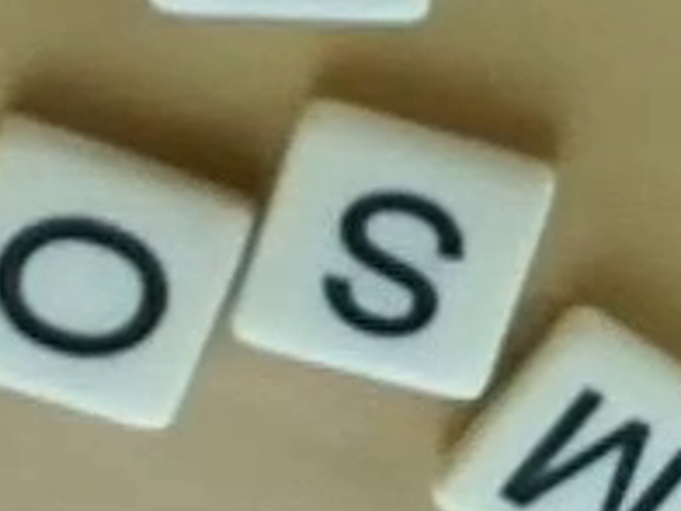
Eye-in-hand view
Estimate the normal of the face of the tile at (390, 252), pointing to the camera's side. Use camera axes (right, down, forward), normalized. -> x=-0.07, y=0.43, z=-0.90
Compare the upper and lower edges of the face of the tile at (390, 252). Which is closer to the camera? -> The upper edge
